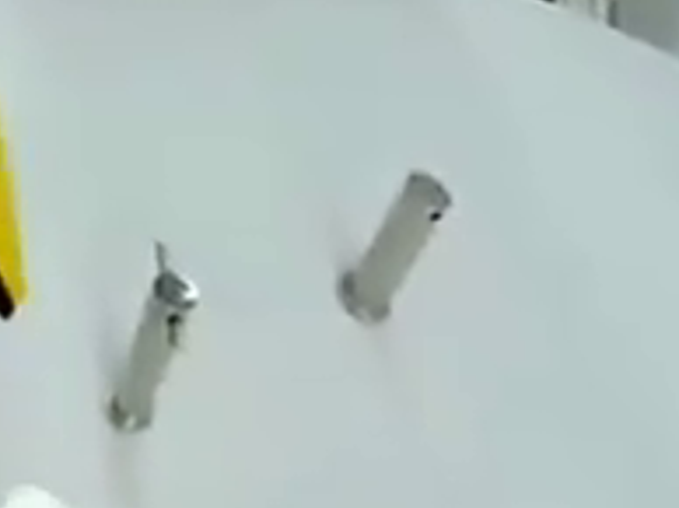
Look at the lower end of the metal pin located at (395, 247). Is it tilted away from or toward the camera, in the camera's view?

away from the camera

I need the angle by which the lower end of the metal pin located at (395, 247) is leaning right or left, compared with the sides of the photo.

left by 31°

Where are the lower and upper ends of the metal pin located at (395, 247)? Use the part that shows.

(353, 315) and (435, 179)

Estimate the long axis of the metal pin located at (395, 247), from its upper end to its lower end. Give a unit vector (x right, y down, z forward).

[-0.42, 0.68, 0.60]

